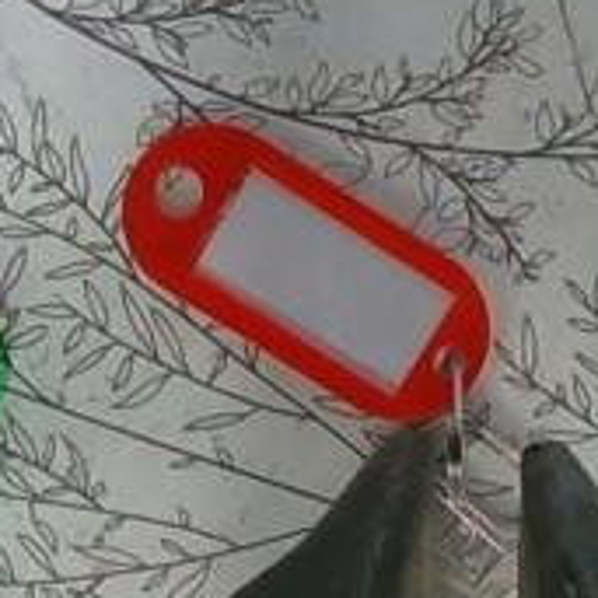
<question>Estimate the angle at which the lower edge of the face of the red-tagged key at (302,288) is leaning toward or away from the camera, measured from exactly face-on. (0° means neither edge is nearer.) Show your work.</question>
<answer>Normal (right, down, forward): (-0.07, 0.07, -1.00)
Result: 4° away</answer>
